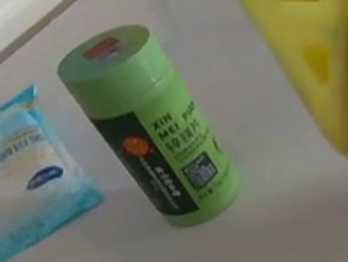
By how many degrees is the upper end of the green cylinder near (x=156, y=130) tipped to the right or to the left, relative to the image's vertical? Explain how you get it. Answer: Ends: upper (x=97, y=35); lower (x=211, y=218)
Result: to the left by 32 deg
